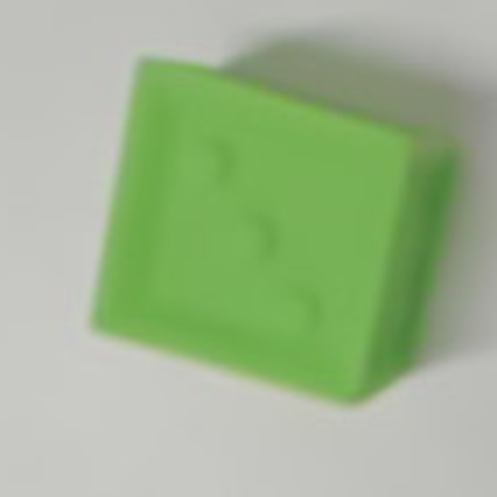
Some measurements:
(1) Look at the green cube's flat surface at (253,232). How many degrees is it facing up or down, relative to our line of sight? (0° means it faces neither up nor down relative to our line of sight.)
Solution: 3° down
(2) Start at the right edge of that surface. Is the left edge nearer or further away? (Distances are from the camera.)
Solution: further away
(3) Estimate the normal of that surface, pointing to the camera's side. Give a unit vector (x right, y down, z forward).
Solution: x=-0.27, y=0.05, z=-0.96
